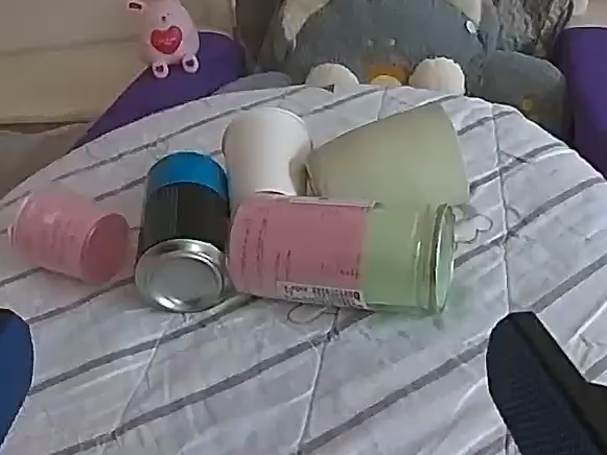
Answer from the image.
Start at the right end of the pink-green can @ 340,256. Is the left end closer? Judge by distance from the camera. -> no
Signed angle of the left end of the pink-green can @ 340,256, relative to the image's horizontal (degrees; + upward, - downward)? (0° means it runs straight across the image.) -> 6
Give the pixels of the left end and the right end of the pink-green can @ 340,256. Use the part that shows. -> 228,243 and 452,267
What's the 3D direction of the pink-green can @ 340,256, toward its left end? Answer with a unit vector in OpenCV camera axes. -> x=-0.94, y=-0.10, z=0.33
